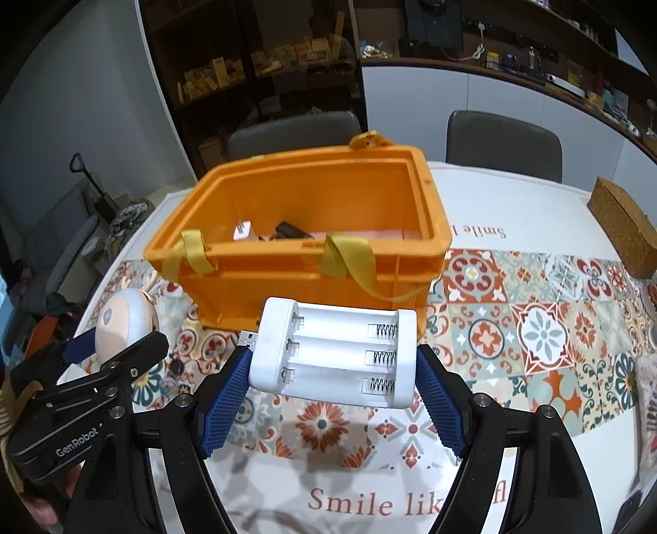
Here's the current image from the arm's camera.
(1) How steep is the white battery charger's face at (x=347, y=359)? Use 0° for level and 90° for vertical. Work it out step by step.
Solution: Normal (right, down, forward): [-0.07, -0.50, -0.86]
Up: [-0.15, -0.66, -0.74]
Result: 13°
